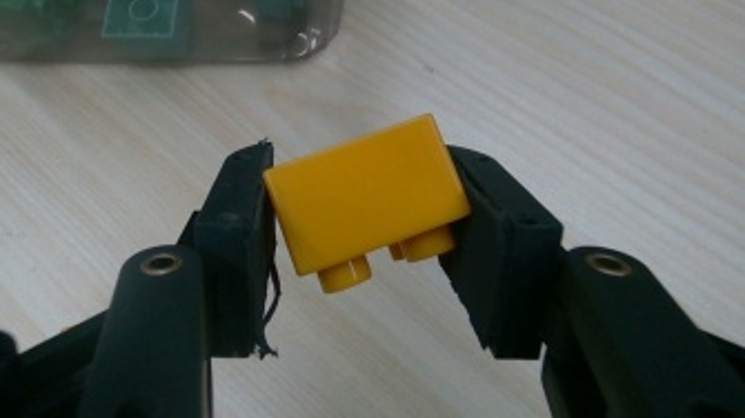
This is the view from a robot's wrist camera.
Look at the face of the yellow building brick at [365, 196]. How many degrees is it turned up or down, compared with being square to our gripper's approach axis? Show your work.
Normal (right, down, forward): [0.10, 0.02, -0.99]
Fingers: [-0.11, -0.42, 0.90]
Result: 24° up
